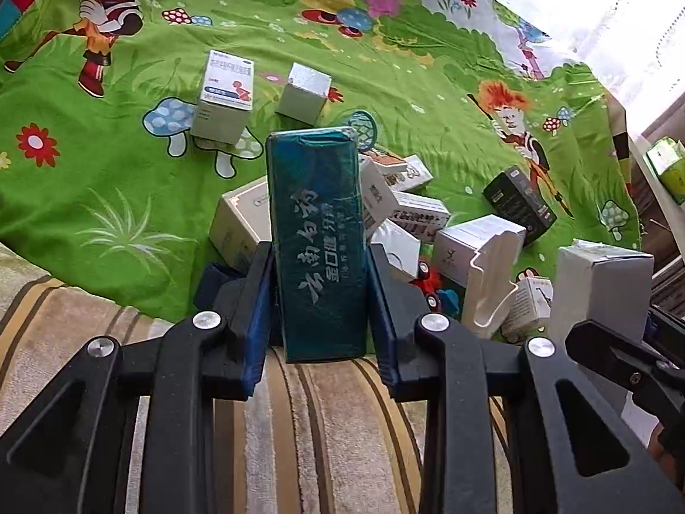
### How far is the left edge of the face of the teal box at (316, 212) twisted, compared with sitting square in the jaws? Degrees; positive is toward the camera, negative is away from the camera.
0

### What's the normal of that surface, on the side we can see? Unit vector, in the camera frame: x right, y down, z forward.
x=0.08, y=0.10, z=-0.99

